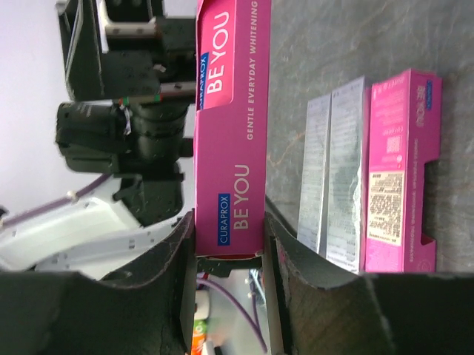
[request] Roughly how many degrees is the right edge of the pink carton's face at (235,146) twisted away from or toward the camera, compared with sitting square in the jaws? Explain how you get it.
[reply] Normal (right, down, forward): [0.13, -0.01, -0.99]
Line between the fingertips: [1.00, -0.01, 0.01]
Result: Away by 7°
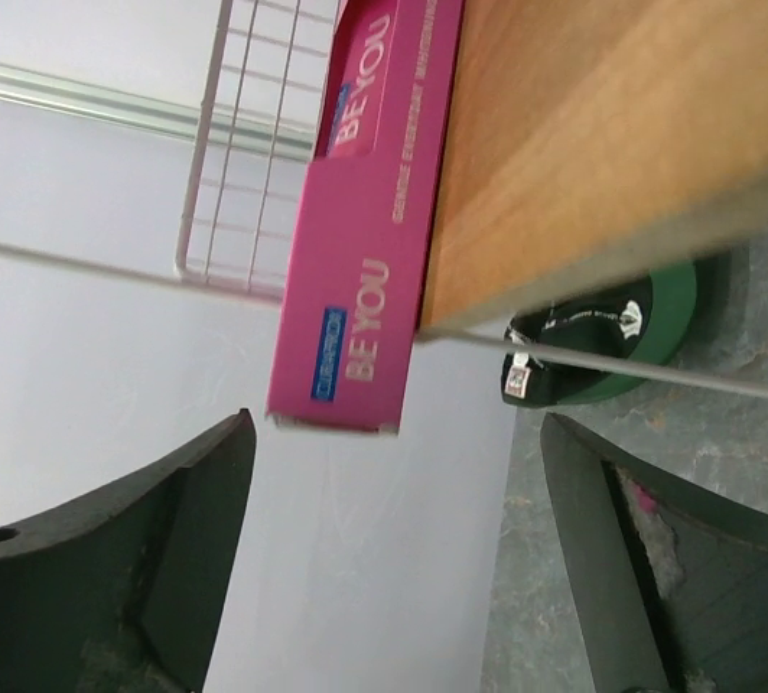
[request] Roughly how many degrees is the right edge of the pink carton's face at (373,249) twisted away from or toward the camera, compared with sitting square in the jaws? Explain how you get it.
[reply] Normal (right, down, forward): [0.01, -0.13, -0.99]
Line between the fingertips: [1.00, -0.01, -0.04]
Result: Away by 3°
